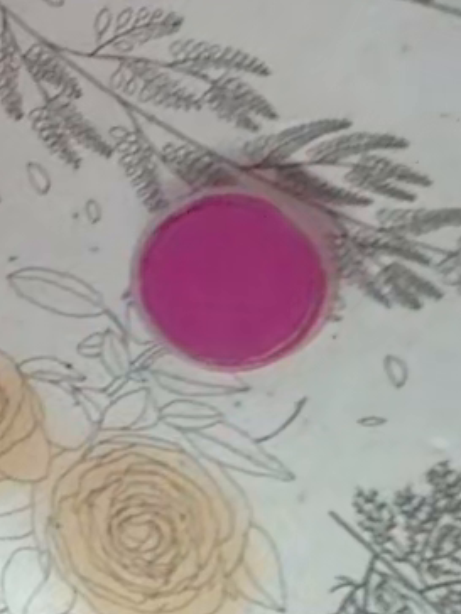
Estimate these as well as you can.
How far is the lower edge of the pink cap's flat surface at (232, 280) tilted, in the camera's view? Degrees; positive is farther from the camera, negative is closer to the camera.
1
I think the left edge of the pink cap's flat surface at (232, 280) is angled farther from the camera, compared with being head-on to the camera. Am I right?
yes
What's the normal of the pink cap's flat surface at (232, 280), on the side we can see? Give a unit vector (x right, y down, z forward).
[-0.16, 0.04, -0.99]
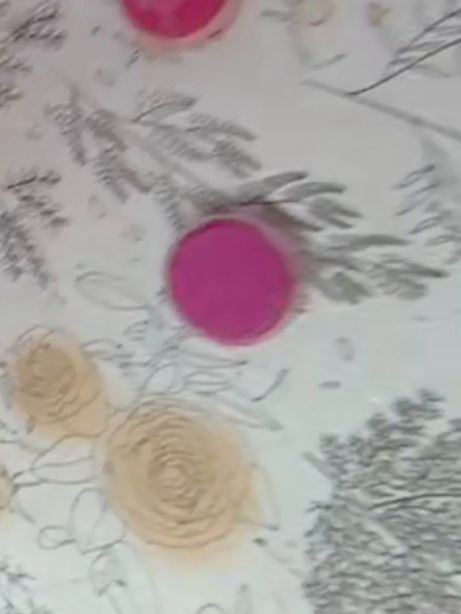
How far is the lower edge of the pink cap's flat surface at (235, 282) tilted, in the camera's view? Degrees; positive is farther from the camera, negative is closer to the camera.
0
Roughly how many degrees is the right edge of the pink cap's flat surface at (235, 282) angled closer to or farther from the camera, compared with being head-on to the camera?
closer to the camera by 12 deg
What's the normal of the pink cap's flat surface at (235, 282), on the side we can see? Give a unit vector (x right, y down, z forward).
[-0.21, 0.02, -0.98]
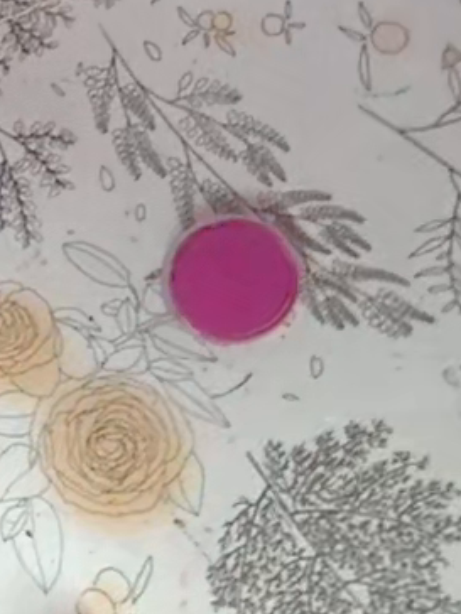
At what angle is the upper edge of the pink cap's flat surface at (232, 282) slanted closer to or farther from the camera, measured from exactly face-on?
farther from the camera by 2 deg
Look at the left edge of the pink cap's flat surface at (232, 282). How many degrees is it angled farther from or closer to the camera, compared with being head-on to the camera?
closer to the camera by 7 deg
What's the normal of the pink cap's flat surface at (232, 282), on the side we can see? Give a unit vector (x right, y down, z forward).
[0.11, -0.02, -0.99]
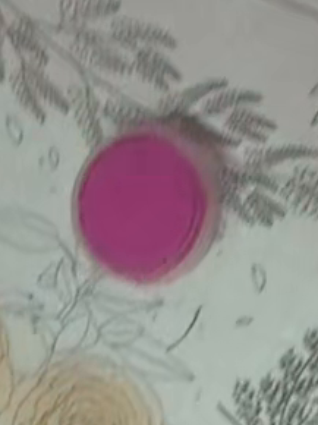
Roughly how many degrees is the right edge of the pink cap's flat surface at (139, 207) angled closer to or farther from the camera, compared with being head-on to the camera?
closer to the camera by 21 deg
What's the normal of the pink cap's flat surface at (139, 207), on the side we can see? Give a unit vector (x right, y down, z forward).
[-0.33, -0.13, -0.93]
